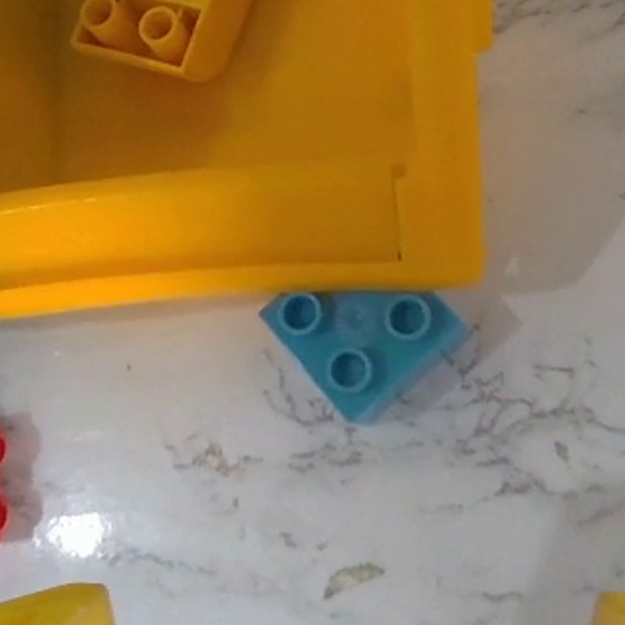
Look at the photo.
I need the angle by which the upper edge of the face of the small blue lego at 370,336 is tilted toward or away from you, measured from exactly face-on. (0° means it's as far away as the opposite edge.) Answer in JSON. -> {"direction": "toward", "degrees": 6}
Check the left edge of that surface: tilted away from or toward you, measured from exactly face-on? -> Away.
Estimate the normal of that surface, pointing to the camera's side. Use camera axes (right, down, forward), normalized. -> [-0.22, 0.07, -0.97]
